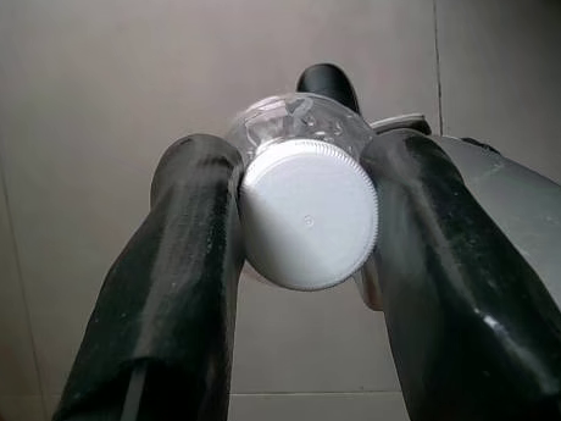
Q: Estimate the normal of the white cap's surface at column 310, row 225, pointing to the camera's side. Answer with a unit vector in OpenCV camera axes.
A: [-0.08, 0.24, -0.97]
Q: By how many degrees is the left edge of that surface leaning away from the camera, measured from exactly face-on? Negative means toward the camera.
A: 1
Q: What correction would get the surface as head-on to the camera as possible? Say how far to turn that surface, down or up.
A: turn it up by 16°
